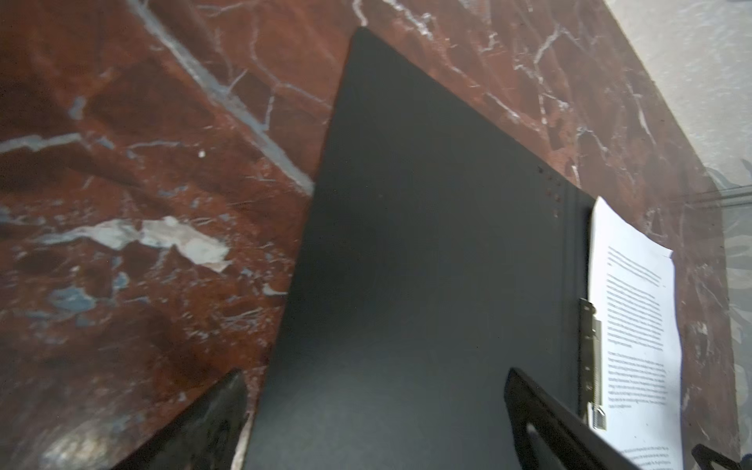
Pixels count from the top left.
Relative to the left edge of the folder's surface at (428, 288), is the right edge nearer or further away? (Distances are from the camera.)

further away

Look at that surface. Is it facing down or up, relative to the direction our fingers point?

up

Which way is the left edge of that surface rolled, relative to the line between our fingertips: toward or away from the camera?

toward

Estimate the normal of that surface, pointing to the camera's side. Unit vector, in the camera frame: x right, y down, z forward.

x=0.48, y=-0.12, z=-0.87

